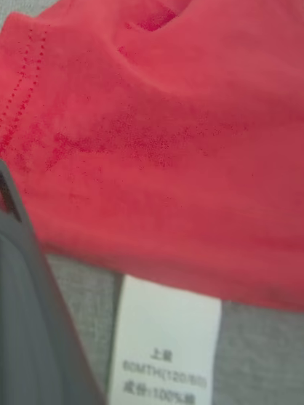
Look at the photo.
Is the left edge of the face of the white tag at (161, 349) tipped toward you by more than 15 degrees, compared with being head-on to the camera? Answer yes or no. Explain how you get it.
Normal (right, down, forward): [0.49, -0.35, -0.80]
Result: Yes.
